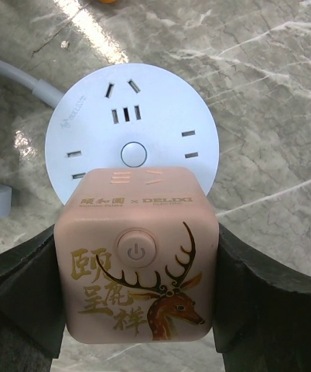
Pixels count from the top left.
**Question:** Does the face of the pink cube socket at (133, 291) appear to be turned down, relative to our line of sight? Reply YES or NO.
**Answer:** YES

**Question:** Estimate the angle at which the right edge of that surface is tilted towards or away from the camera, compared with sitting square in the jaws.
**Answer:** Away by 2 degrees.

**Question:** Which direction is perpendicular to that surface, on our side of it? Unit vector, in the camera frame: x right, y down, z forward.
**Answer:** x=0.03, y=0.25, z=-0.97

